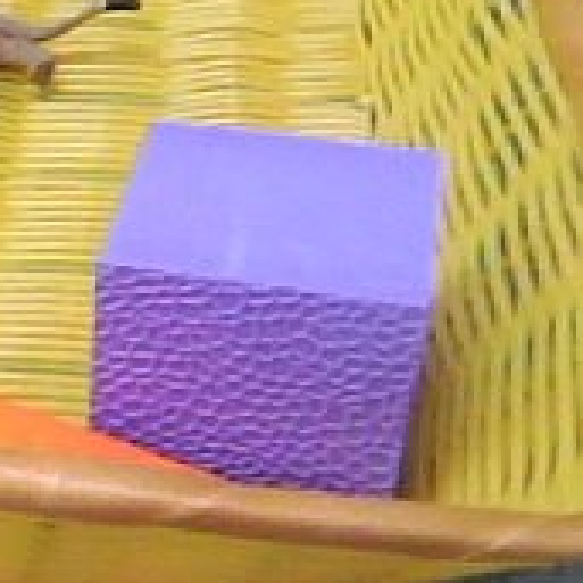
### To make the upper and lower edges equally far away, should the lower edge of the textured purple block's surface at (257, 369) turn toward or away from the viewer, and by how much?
turn it 34° toward the viewer

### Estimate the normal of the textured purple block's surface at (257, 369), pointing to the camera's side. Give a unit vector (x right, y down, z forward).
[-0.11, 0.52, -0.85]

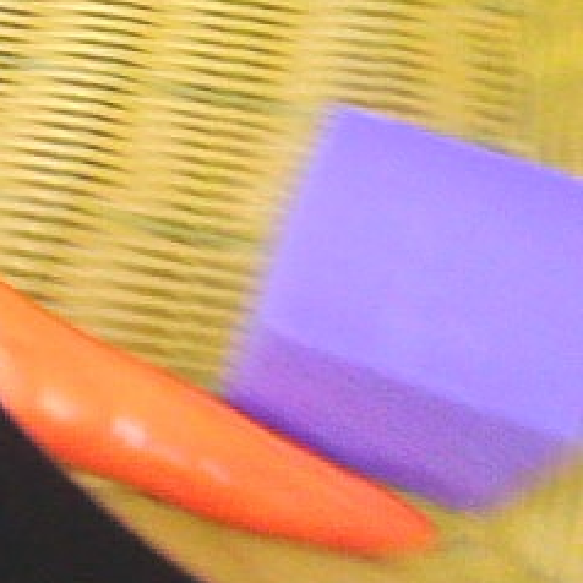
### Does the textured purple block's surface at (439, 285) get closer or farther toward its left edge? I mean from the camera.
closer

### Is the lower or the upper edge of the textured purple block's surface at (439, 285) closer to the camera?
lower

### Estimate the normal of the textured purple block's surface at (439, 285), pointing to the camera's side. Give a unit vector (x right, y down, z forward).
[0.25, -0.40, -0.88]

